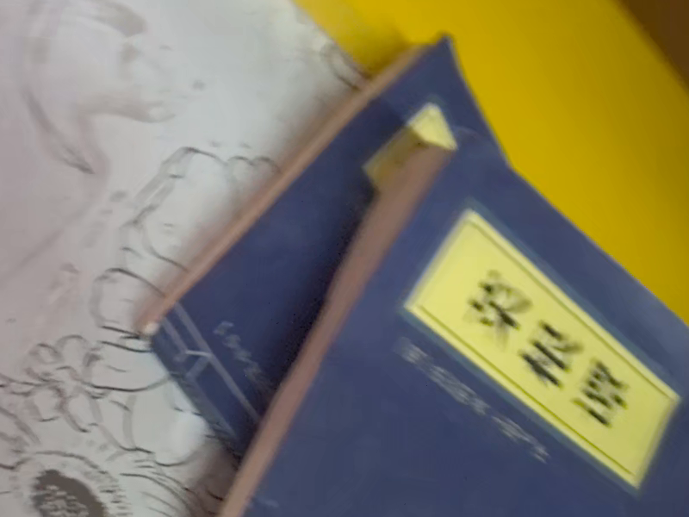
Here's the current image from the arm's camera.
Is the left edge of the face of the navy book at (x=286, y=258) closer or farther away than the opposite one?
closer
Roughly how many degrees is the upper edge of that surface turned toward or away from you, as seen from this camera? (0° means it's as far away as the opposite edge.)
7° away
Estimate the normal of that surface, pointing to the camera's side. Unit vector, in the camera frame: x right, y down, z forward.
x=0.69, y=-0.08, z=-0.72
